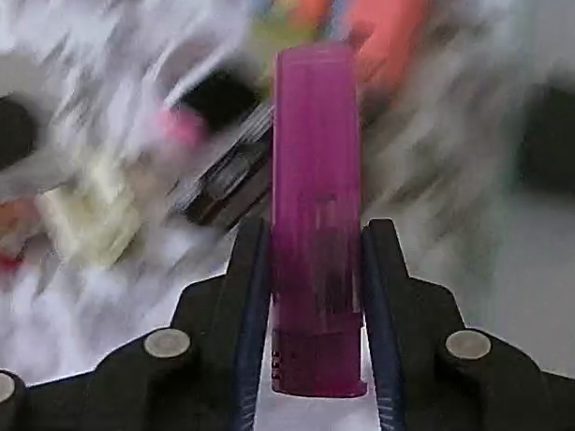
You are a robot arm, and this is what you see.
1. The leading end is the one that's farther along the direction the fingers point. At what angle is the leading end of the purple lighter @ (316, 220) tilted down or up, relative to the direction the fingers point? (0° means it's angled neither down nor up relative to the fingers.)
up by 58°
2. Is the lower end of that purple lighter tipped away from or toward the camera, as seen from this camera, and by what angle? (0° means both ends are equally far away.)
toward the camera by 4°
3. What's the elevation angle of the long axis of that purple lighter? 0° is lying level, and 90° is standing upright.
9°
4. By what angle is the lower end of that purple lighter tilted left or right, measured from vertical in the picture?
left by 1°
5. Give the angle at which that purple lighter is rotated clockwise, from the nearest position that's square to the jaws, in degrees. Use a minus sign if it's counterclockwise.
1
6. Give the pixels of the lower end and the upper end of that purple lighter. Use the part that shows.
(313, 397) and (318, 42)
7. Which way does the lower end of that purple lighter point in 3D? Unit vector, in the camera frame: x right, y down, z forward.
[-0.02, 1.00, -0.07]
